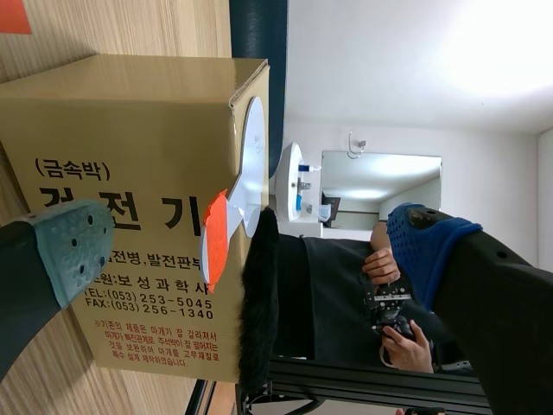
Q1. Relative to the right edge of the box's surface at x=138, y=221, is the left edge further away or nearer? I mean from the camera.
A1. Further away

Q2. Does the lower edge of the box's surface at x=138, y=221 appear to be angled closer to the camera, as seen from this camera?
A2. Nope

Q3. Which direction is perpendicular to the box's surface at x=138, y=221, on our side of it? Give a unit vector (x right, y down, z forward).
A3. [-0.13, 0.52, -0.84]

